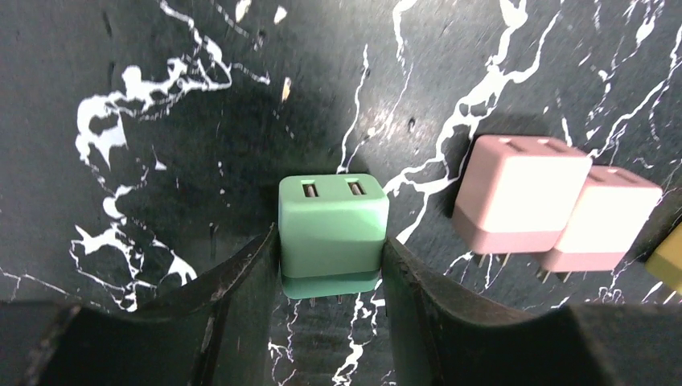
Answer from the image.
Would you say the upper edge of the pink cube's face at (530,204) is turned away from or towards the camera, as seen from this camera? Towards the camera.
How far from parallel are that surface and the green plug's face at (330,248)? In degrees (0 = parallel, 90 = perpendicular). 7 deg.
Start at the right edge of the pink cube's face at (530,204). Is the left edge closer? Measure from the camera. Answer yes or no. Yes.
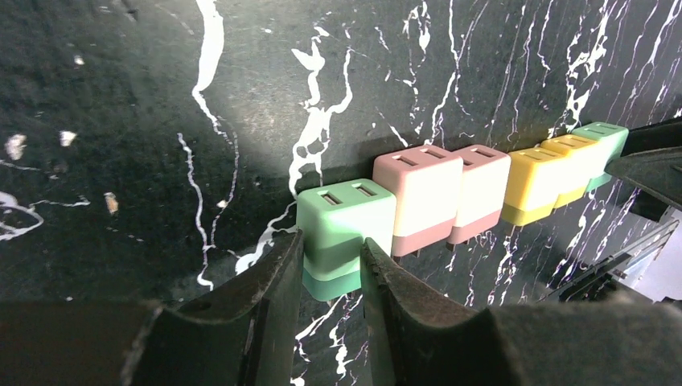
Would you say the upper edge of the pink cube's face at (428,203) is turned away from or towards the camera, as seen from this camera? Towards the camera.
